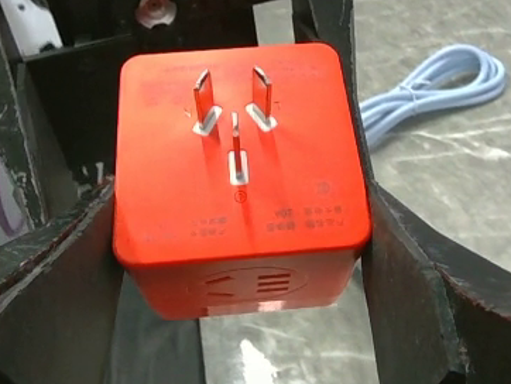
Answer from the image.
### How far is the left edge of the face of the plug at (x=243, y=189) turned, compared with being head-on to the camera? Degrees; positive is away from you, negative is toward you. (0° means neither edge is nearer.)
2

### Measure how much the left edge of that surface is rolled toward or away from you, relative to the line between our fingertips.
0 degrees

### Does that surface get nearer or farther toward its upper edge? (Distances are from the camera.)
Farther

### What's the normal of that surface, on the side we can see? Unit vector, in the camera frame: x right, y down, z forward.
(-0.01, -0.42, -0.91)

